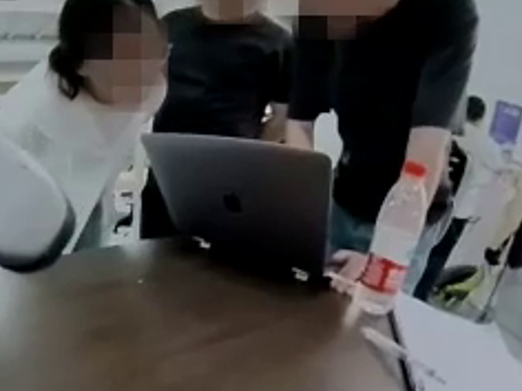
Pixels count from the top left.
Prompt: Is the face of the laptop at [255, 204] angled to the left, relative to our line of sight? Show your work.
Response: Normal (right, down, forward): [-0.46, 0.58, -0.67]
Result: Yes.

